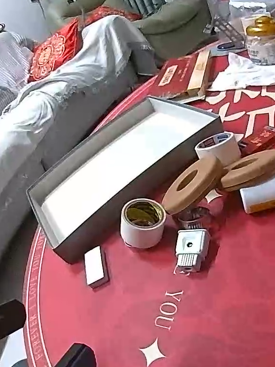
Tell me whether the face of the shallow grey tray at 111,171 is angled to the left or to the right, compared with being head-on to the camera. To the left.
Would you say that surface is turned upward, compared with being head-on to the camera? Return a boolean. True
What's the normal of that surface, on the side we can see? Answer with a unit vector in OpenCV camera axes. (-0.43, -0.71, -0.57)
